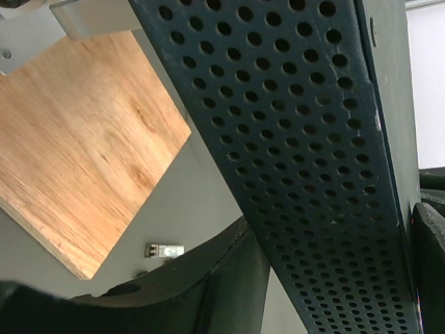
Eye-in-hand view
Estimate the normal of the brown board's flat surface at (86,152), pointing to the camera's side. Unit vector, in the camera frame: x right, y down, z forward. [0.84, -0.12, -0.53]
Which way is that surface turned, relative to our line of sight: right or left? right
